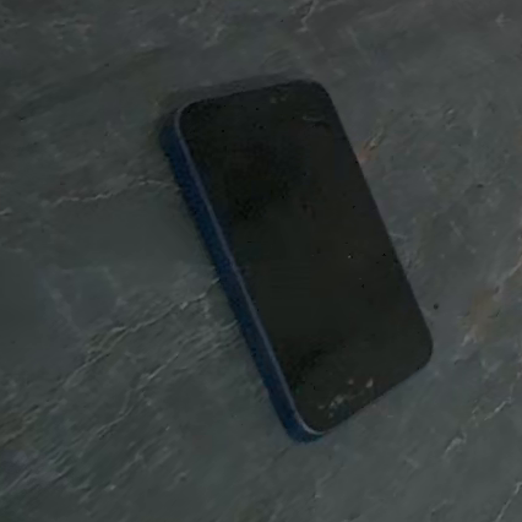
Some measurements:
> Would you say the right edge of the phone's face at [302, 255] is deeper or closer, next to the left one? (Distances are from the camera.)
Deeper
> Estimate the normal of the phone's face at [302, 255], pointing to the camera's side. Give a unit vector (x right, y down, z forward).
(0.59, -0.32, -0.74)
